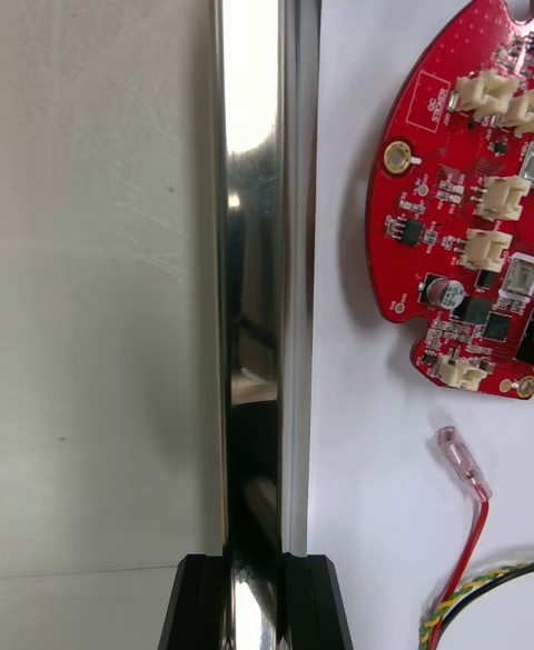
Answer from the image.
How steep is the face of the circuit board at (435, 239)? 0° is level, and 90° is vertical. 1 deg.
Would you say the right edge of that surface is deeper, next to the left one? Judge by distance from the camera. Yes.
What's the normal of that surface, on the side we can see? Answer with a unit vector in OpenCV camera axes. [0.11, 0.20, -0.97]
